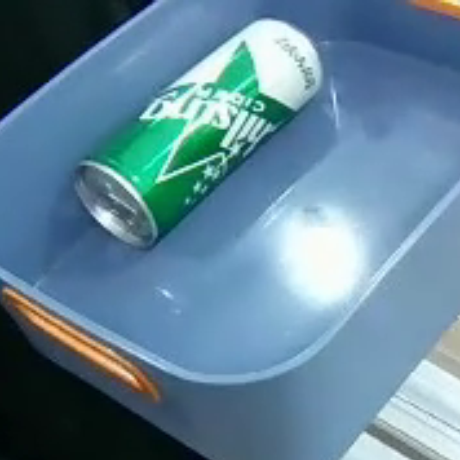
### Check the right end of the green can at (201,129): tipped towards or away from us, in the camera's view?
away from us

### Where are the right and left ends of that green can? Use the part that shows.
(305,36) and (101,228)

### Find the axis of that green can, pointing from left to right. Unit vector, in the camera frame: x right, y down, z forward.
x=0.62, y=-0.67, z=0.42

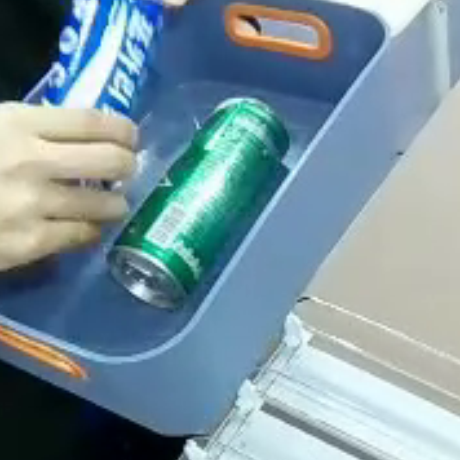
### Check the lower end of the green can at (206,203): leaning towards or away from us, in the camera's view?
towards us

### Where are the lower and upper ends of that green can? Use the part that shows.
(146,301) and (267,107)

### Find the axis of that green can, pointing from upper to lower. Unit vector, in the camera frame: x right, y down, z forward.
x=-0.46, y=0.77, z=-0.45

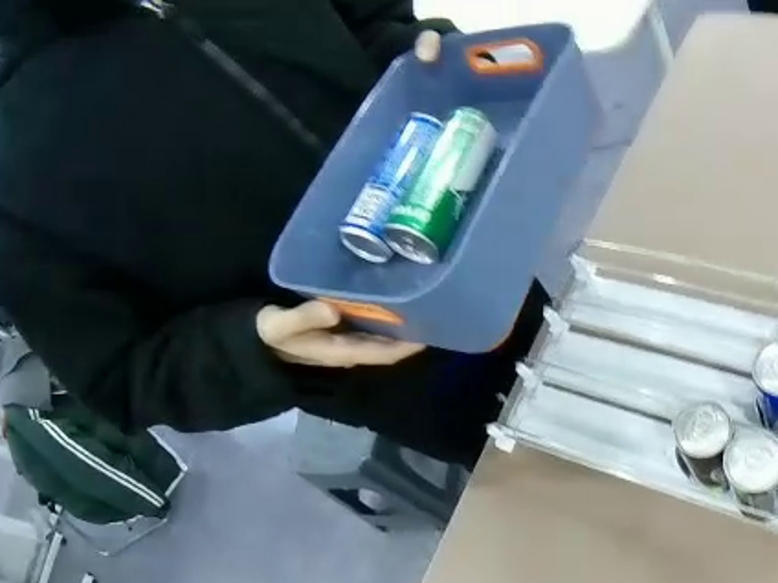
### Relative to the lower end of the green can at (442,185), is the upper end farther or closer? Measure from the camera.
farther

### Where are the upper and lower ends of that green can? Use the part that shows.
(482,113) and (405,258)

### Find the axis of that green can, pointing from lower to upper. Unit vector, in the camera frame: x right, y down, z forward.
x=0.41, y=-0.86, z=0.31

